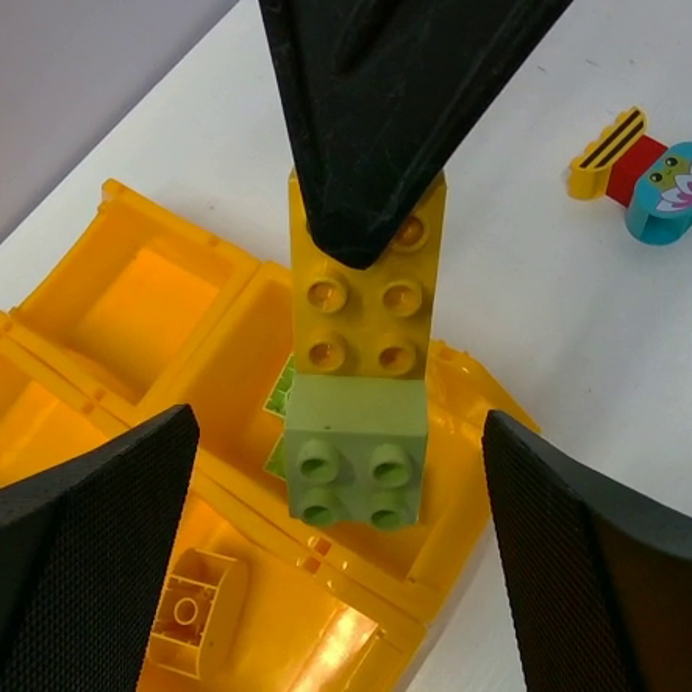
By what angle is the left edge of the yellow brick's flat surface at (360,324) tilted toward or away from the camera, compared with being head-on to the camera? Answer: 1 deg toward the camera
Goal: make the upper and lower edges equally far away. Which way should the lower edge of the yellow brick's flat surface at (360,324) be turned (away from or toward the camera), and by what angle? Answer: turn it 30 deg toward the camera
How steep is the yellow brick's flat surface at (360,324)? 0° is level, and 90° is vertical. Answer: 56 deg
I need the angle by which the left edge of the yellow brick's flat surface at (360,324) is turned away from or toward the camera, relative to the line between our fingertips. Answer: 2 deg toward the camera
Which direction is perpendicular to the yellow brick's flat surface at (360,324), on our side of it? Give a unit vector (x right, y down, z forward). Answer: [0.00, 0.53, -0.85]
